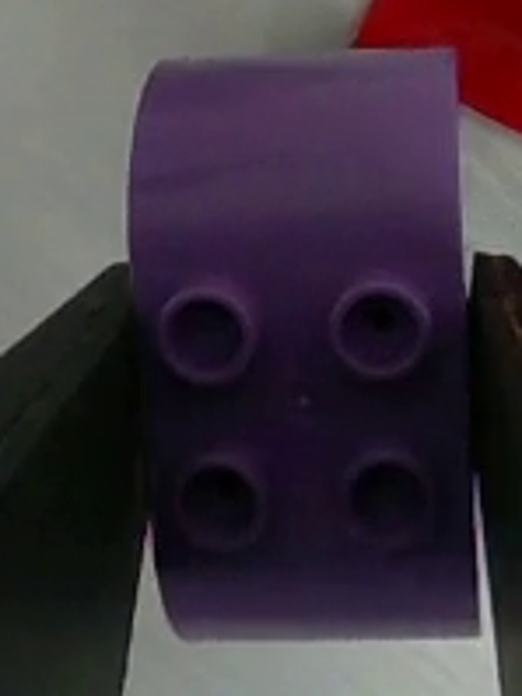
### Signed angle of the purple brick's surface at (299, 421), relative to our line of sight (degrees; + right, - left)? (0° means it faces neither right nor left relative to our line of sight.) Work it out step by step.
Normal (right, down, forward): x=-0.13, y=0.20, z=-0.97
Result: -6

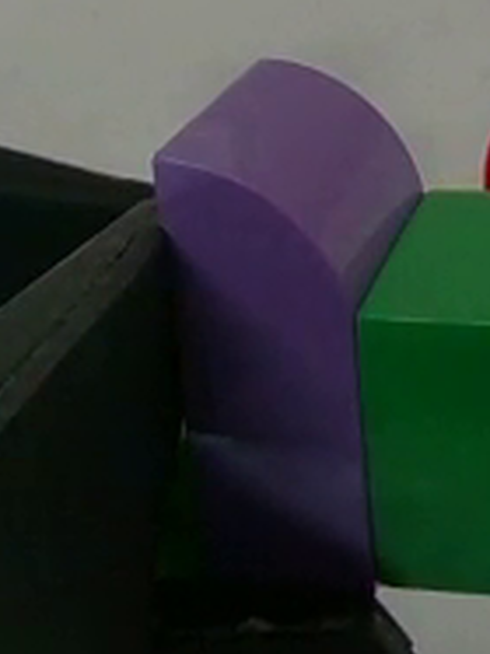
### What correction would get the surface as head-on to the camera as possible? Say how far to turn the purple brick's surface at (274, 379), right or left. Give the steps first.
Normal (right, down, forward): x=-0.35, y=0.44, z=-0.83
Result: turn it right by 22°

